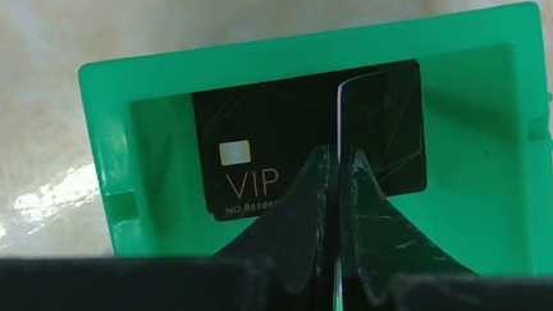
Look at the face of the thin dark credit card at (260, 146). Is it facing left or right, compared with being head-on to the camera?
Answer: right
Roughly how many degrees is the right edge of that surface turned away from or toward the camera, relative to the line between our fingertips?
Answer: away by 17°
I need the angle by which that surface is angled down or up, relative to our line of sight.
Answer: down by 12°
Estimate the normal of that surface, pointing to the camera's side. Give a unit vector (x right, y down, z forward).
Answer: [0.19, 0.21, -0.96]
